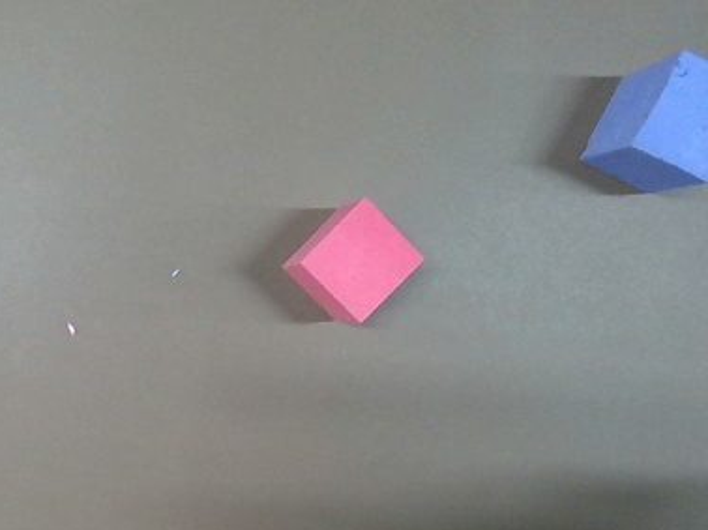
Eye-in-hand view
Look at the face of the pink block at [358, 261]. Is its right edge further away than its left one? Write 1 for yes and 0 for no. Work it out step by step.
Normal (right, down, forward): (0.28, -0.05, -0.96)
Result: 1

